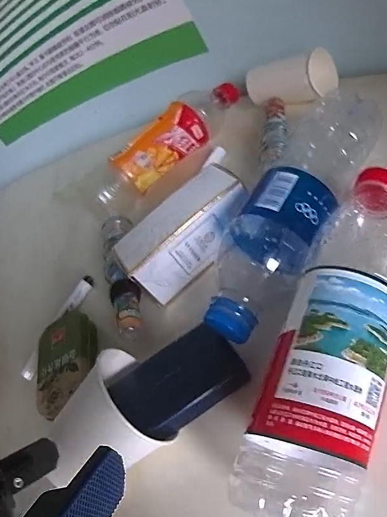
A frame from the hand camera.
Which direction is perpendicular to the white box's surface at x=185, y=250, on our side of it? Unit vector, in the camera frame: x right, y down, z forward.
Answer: [0.44, 0.44, -0.78]
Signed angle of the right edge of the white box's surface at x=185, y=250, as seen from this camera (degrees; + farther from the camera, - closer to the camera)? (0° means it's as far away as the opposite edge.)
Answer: 28
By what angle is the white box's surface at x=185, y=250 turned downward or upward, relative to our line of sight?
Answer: down by 28 degrees
